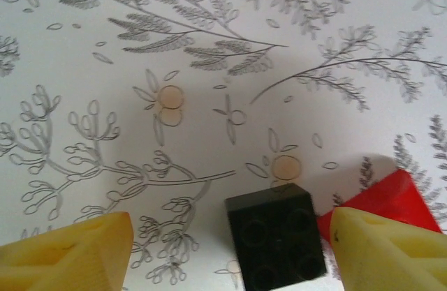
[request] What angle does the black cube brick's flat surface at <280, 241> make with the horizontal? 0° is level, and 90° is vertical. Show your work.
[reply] Normal (right, down, forward): (0.05, 0.03, -1.00)
Up: (0.04, 0.06, -1.00)
Result: 2°
